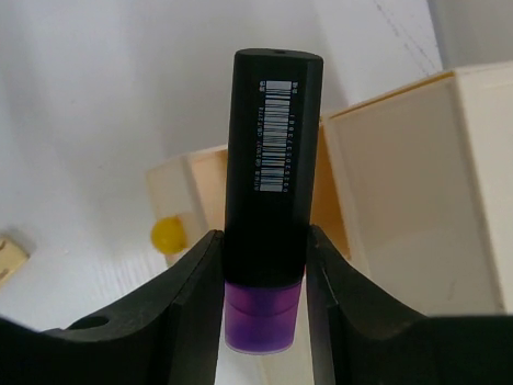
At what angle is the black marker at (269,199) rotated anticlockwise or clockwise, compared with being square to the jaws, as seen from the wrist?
6° clockwise
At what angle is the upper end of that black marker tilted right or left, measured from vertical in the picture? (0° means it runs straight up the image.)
4° right
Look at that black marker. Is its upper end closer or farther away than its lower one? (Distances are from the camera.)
closer
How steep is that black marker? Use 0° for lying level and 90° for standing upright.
25°
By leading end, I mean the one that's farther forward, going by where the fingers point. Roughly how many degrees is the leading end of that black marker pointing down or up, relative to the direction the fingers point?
60° up
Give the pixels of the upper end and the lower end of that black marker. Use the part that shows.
(279,50) and (259,353)
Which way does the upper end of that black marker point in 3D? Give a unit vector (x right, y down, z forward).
x=0.05, y=-0.92, z=-0.38
